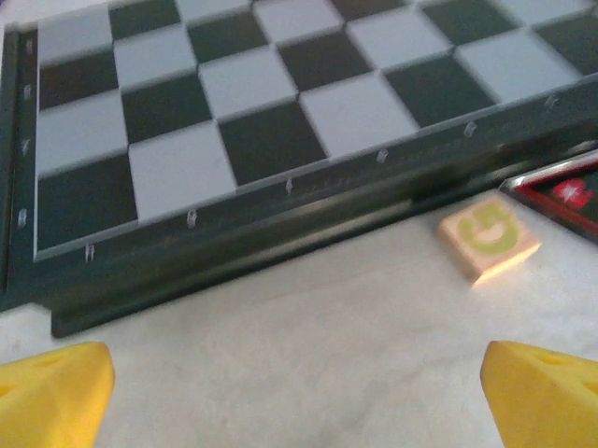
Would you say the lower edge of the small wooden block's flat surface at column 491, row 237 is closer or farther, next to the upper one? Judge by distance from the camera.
closer
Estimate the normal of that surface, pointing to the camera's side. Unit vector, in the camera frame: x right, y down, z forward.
x=-0.06, y=-0.49, z=-0.87
